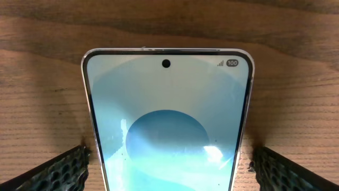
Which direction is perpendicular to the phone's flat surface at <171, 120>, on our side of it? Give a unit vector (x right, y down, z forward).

x=-0.01, y=0.33, z=-0.94

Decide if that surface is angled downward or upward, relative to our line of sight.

down

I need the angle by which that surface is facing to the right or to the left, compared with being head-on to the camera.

0°

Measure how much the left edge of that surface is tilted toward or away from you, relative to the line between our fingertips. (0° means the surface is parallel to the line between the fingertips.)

0°

